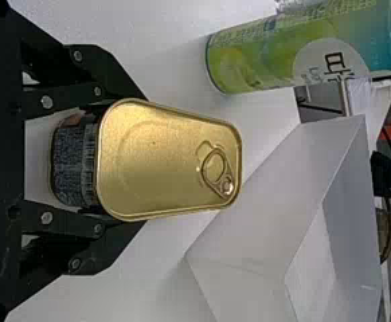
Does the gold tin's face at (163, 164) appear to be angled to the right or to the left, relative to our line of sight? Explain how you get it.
Normal (right, down, forward): x=0.66, y=-0.02, z=-0.75
Result: right
